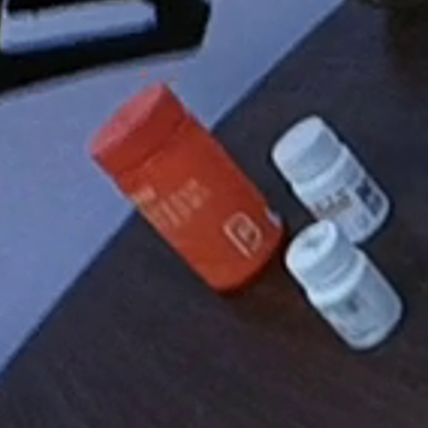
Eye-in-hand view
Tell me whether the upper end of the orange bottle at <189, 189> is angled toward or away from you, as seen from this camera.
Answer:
toward me
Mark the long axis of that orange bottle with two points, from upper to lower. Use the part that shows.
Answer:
<119, 109> and <261, 268>
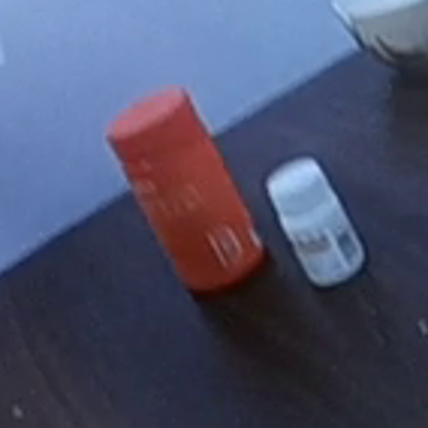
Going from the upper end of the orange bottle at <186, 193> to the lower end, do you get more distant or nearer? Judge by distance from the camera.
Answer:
more distant
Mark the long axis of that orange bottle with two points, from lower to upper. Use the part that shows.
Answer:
<233, 284> and <140, 100>
